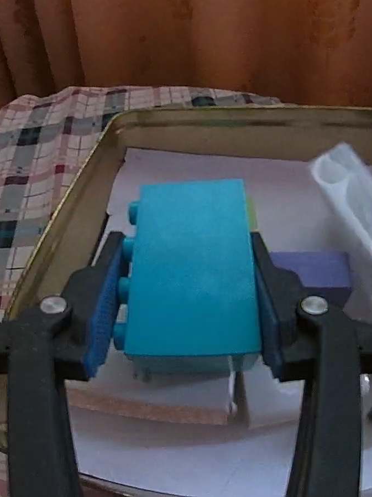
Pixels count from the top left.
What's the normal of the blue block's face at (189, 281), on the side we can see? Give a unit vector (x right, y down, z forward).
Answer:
(-0.06, -0.45, -0.89)
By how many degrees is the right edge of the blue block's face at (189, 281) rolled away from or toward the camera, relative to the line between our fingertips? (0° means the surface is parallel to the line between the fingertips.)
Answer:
Toward by 5 degrees
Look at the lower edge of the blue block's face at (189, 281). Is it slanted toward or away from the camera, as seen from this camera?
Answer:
Toward
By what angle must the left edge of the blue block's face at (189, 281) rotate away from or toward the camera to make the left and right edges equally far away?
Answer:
Turn it toward the camera by 3 degrees
